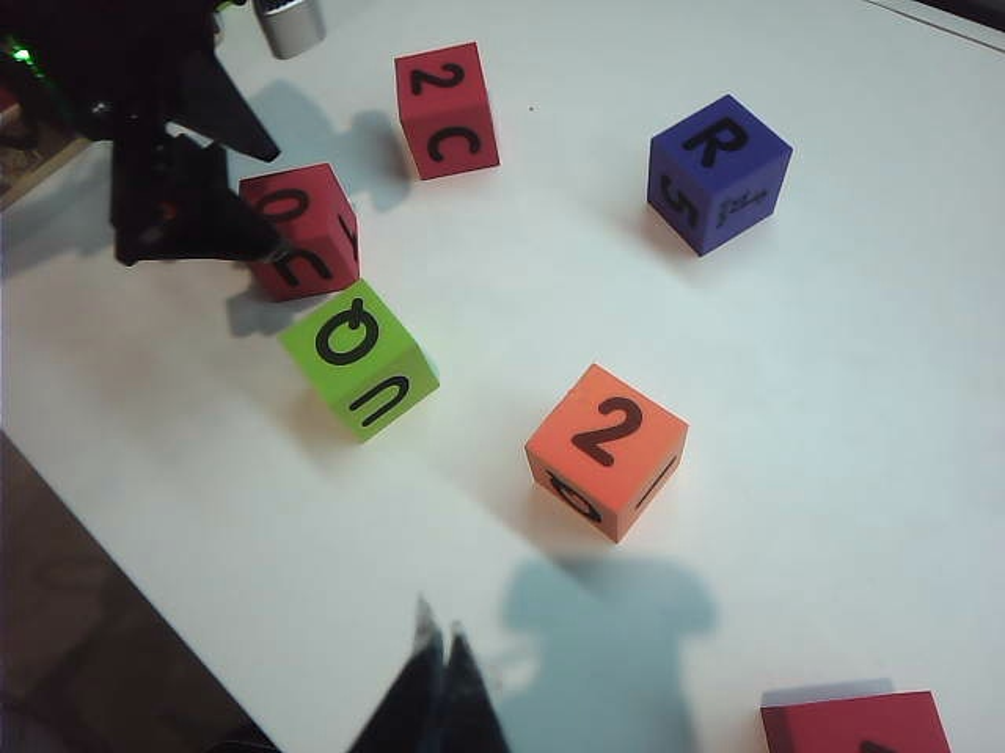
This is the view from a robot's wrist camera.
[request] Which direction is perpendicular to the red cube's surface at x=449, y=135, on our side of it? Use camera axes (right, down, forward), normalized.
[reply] x=0.14, y=0.88, z=-0.45
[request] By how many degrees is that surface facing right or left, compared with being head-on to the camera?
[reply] 8 degrees right
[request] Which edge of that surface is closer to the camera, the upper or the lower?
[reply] upper
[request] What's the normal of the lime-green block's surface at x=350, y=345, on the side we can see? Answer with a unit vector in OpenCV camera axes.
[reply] x=-0.13, y=-0.43, z=-0.89
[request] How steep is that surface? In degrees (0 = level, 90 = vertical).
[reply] 0 degrees
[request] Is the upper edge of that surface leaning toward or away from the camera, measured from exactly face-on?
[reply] away
